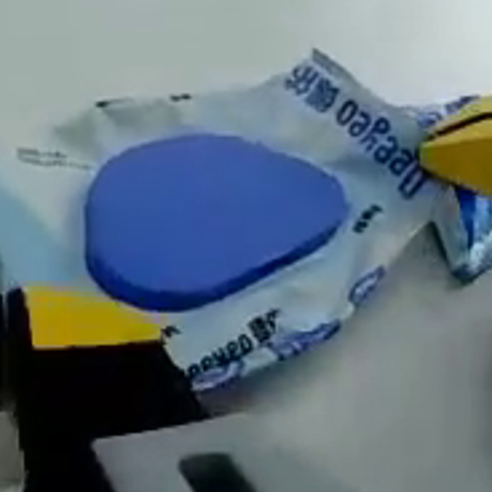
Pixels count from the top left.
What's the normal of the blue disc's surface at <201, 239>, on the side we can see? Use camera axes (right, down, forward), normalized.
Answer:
(0.39, -0.58, -0.71)
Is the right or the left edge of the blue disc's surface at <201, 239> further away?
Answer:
Right
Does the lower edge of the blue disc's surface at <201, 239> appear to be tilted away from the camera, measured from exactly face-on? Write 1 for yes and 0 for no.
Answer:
0
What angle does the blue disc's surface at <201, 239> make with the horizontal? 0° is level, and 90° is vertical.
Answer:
6°
